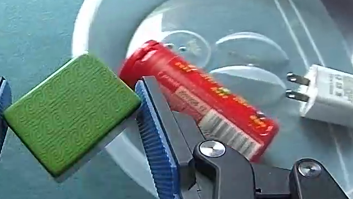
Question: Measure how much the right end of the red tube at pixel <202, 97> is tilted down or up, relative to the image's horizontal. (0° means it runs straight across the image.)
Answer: down by 38°

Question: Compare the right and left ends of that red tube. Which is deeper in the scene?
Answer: the left end

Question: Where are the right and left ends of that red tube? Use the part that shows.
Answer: <268, 149> and <136, 45>

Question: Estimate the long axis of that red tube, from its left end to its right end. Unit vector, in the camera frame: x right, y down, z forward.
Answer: (0.74, 0.62, -0.26)

